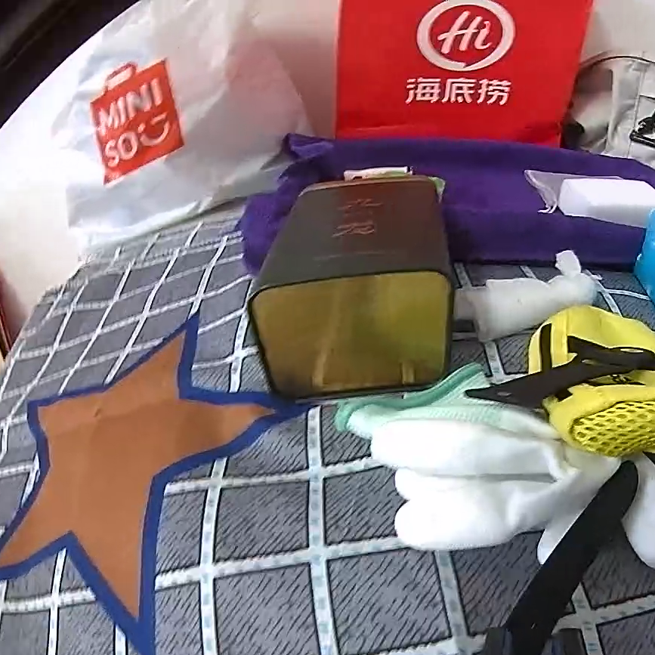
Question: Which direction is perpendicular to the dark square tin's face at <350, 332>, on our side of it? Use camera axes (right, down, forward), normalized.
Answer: [-0.08, 0.60, -0.79]

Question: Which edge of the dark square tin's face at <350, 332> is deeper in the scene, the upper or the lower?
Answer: the lower edge

